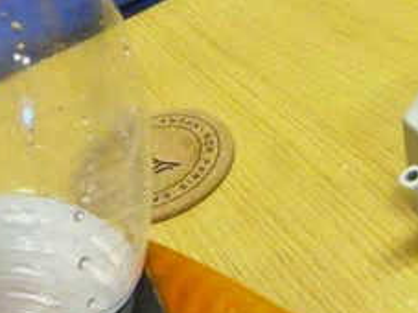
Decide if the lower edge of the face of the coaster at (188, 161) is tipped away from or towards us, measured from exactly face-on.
towards

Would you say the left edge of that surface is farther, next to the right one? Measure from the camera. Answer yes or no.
yes

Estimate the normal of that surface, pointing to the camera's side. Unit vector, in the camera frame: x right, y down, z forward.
x=-0.29, y=-0.71, z=-0.64

